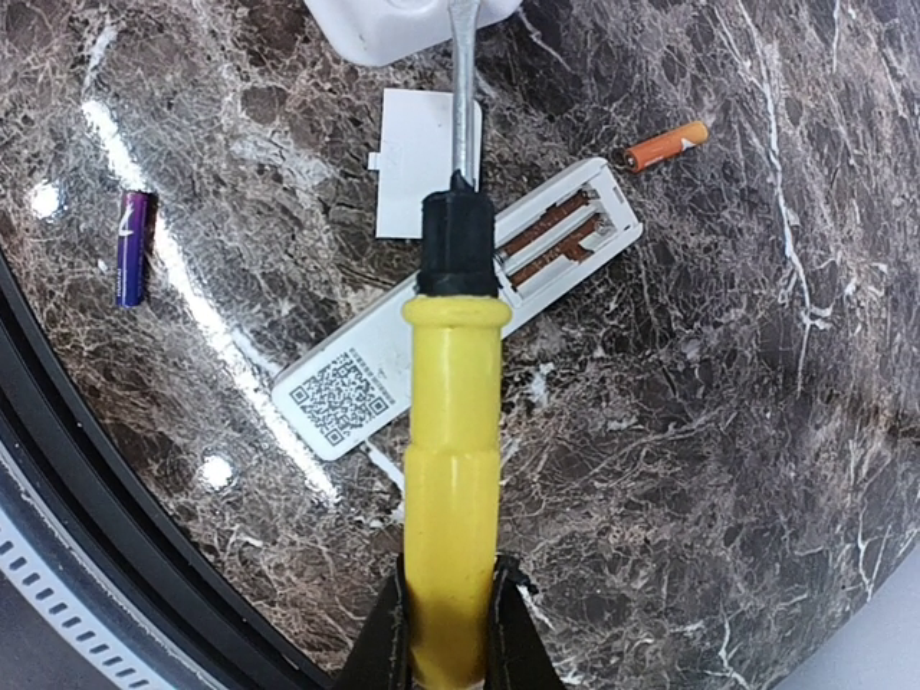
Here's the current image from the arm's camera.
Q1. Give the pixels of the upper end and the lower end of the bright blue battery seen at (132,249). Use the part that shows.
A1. (136,191) and (130,306)

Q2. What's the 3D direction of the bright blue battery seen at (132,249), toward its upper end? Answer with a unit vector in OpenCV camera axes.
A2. x=0.14, y=-0.97, z=-0.21

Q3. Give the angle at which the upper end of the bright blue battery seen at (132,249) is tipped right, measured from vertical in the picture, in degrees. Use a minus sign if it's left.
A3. 3

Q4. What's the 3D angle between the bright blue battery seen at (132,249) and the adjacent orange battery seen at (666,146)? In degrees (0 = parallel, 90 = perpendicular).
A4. 57°.

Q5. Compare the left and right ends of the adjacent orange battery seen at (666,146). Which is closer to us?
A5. The left end.

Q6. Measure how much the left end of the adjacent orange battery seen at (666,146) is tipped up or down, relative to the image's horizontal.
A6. 23° down.

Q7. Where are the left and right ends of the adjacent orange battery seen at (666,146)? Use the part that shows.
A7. (624,163) and (707,129)

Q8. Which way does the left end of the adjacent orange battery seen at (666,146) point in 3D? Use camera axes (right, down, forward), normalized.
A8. x=-0.88, y=0.46, z=-0.07

